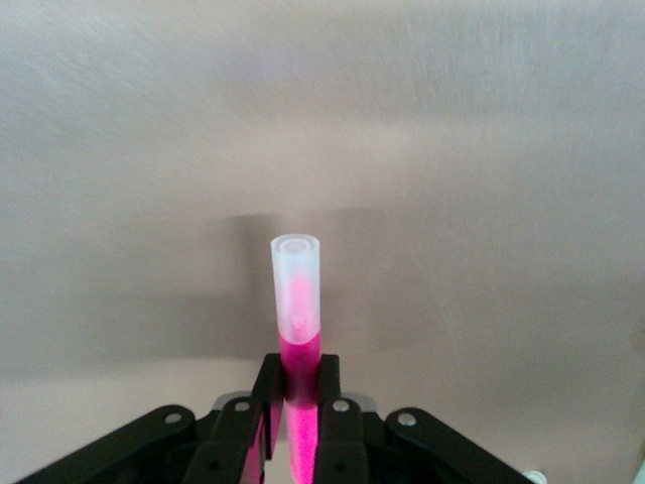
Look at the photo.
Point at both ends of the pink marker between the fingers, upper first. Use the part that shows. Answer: (295, 234) and (304, 483)
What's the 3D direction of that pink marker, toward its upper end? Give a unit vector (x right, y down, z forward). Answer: (-0.01, -0.94, -0.34)
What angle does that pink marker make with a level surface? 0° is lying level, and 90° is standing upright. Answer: 5°
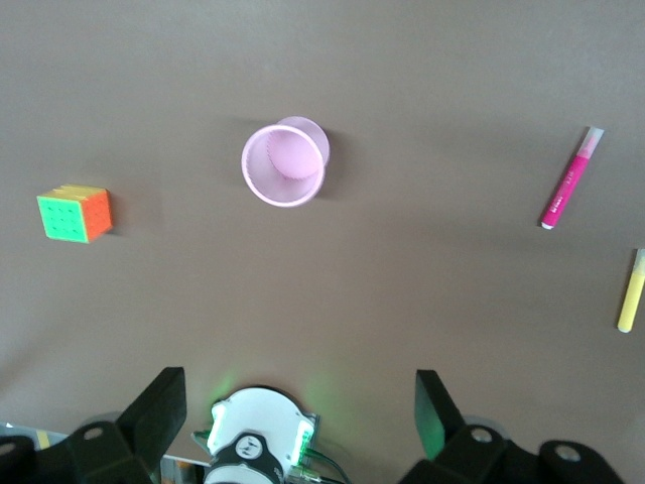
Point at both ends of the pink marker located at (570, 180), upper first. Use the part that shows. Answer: (598, 128) and (545, 227)
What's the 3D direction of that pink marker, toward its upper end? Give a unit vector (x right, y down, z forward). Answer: (0.24, -0.88, -0.41)
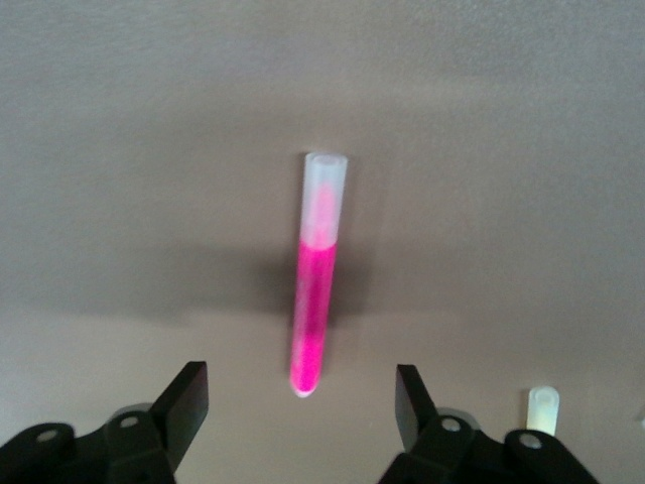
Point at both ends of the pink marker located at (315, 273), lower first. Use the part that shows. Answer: (304, 397) and (325, 153)
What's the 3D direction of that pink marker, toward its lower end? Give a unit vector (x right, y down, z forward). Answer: (-0.08, 0.85, 0.53)
